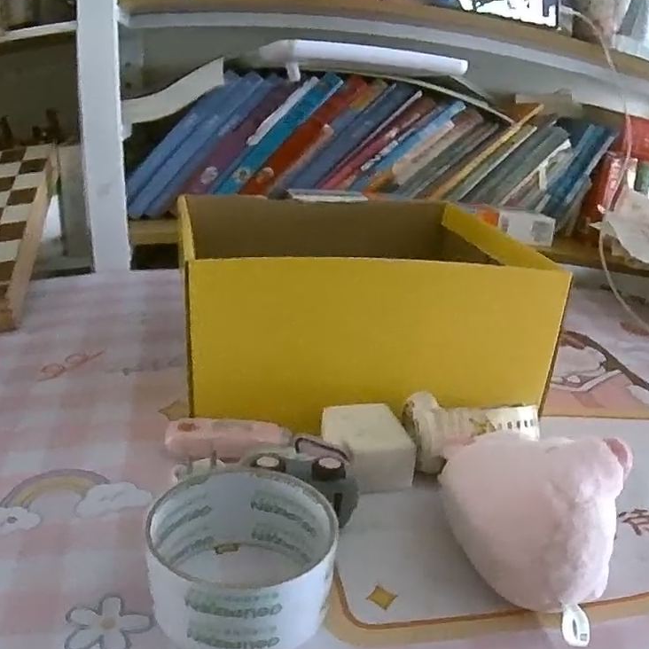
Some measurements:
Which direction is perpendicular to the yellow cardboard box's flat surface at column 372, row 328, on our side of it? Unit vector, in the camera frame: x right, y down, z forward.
x=0.21, y=0.38, z=-0.90
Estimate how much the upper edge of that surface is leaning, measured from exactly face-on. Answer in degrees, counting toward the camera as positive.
23
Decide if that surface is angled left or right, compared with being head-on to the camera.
Right
